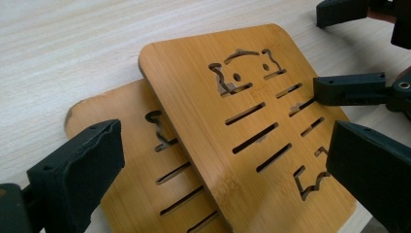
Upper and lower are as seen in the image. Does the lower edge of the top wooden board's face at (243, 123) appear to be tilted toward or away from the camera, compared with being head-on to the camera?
Toward the camera
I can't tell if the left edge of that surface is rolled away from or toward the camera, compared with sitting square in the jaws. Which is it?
Toward the camera
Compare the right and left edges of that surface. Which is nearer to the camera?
The left edge
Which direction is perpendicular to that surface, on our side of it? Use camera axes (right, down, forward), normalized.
x=0.40, y=-0.37, z=-0.83
